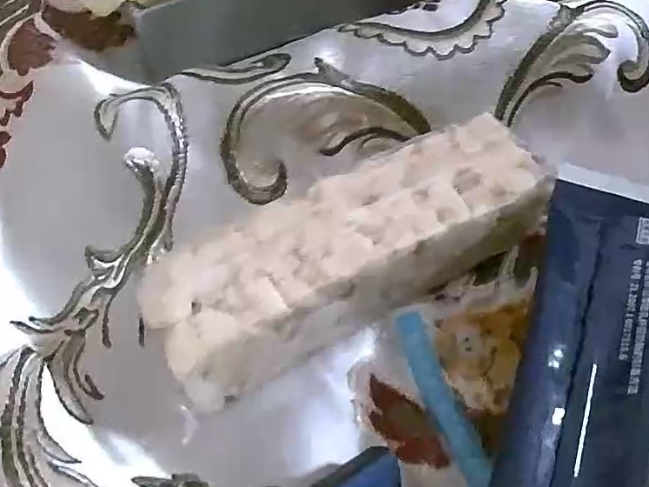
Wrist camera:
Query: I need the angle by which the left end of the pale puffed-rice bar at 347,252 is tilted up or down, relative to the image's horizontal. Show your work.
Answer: Ends: left 162,359; right 540,156
Result: 28° down
